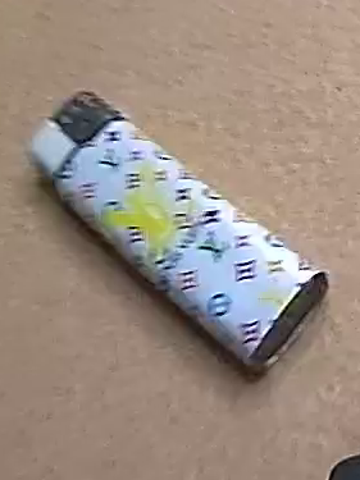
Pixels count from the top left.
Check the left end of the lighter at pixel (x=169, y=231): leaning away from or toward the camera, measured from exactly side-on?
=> Away
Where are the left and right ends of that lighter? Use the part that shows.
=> (x=48, y=119) and (x=295, y=337)
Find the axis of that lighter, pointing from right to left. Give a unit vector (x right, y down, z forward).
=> x=-0.63, y=-0.53, z=0.57
